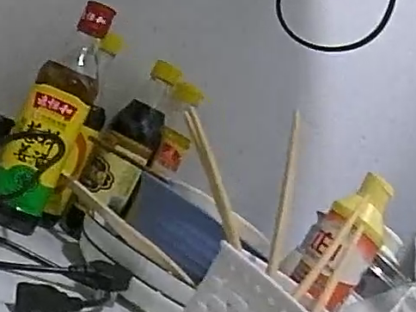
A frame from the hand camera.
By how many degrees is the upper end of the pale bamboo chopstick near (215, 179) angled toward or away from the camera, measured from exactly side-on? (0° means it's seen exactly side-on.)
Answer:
3° away
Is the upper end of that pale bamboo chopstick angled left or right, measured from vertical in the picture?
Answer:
Left
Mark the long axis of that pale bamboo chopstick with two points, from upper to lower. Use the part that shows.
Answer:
(189, 109) and (236, 250)
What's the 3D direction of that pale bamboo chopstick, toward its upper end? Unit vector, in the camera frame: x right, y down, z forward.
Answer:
[-0.28, -0.96, 0.10]
